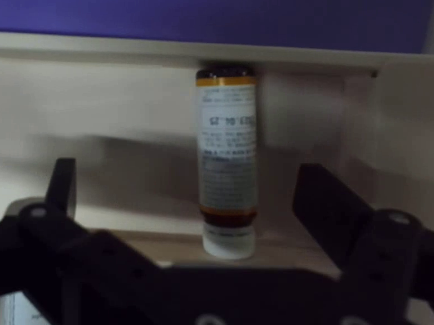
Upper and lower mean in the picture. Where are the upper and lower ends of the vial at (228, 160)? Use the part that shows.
(226, 65) and (231, 259)
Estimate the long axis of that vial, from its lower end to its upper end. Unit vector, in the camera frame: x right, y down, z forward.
[-0.02, -0.99, -0.16]
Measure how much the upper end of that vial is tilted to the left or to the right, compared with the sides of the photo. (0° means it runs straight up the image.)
left by 2 degrees
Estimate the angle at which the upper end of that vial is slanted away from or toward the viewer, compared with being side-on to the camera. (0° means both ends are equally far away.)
toward by 10 degrees
